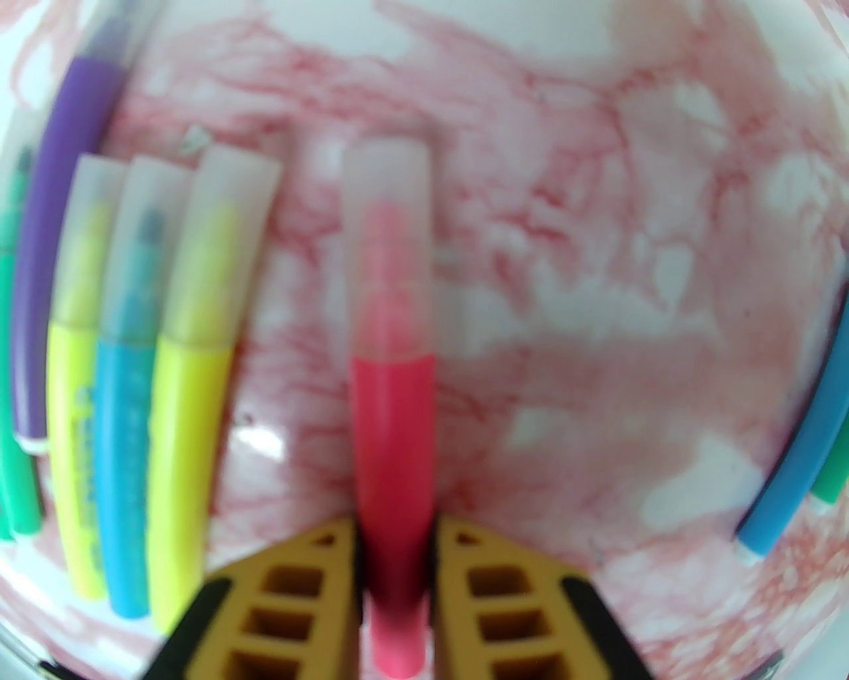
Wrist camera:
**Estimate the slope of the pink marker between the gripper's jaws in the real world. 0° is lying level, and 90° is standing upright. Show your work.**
Ends: upper (388, 137); lower (398, 678)
Axis, lower to upper (right, down, forward): [0.00, -0.98, -0.21]
Up: [0.04, 0.23, -0.97]
Result: 1°.

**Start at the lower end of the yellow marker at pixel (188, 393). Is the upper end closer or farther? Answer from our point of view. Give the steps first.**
Ends: upper (246, 151); lower (177, 633)
Axis, lower to upper (right, down, forward): [0.29, -0.95, -0.15]
Result: Closer.

